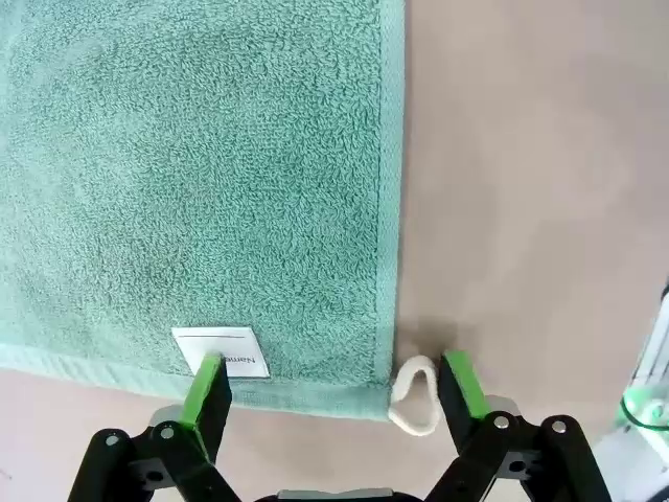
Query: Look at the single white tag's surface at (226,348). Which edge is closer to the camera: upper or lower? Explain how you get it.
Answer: Normal (right, down, forward): x=-0.05, y=0.32, z=-0.95
Result: Upper
